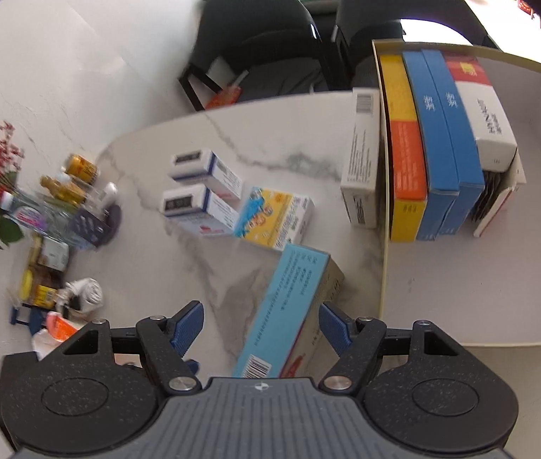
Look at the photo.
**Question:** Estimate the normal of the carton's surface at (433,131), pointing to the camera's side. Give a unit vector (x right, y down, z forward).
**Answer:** [-0.38, -0.35, -0.86]

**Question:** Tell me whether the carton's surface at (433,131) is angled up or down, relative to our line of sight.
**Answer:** Up.

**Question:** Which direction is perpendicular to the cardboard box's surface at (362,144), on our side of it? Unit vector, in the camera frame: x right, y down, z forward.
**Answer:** [-0.36, -0.36, -0.86]

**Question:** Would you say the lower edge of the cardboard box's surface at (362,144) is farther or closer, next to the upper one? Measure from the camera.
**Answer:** Closer.

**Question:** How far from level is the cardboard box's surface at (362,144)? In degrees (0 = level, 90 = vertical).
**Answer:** 1°.

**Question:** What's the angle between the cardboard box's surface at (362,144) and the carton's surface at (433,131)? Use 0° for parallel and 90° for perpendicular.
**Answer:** 1°.

